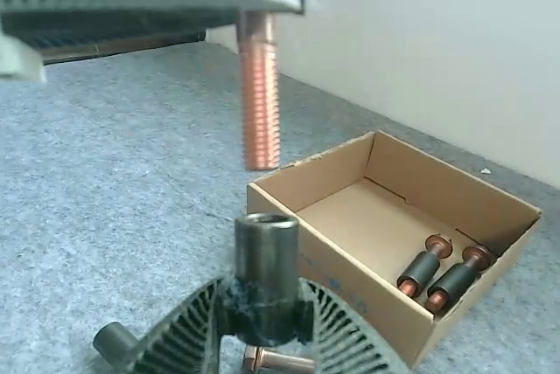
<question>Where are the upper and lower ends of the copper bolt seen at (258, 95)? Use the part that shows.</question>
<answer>(255, 11) and (261, 170)</answer>
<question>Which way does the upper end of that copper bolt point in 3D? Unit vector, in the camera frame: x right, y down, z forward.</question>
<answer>[-0.04, -0.99, 0.12]</answer>
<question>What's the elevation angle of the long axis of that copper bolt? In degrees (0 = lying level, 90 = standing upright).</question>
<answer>49°.</answer>
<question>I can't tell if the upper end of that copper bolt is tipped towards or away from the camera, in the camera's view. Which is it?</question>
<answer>Away.</answer>
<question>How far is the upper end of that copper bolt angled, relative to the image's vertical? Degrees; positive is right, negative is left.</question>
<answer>-2</answer>
